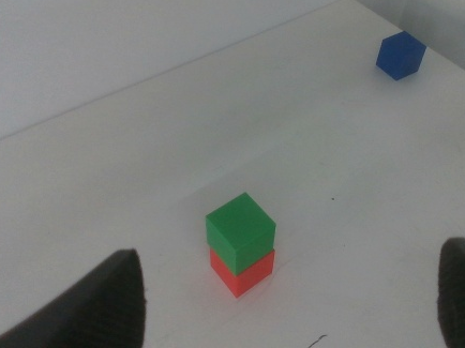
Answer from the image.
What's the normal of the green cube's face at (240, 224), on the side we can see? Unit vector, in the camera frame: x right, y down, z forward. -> (0.05, -0.57, -0.82)
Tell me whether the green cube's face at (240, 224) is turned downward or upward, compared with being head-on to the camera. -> Up.
